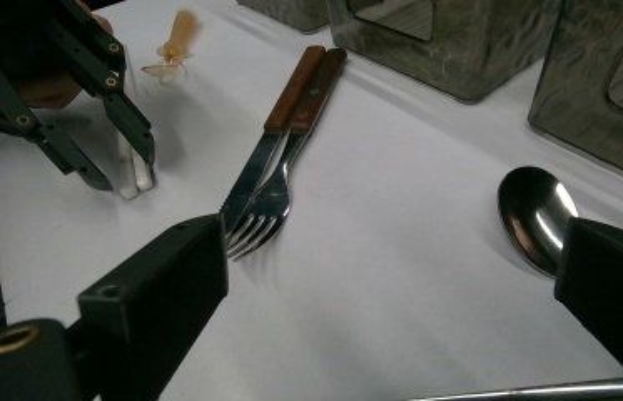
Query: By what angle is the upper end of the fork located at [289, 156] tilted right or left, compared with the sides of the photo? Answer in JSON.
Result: {"direction": "right", "degrees": 24}
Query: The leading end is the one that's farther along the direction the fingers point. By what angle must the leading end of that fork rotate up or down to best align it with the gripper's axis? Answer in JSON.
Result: {"turn": "down", "degrees": 37}
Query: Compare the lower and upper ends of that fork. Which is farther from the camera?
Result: upper
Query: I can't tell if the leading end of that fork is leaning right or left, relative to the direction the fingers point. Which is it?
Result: right
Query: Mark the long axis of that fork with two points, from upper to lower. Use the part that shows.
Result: [337, 46] and [243, 263]
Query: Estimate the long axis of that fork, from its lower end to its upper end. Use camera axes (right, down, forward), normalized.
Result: x=0.28, y=-0.79, z=0.54
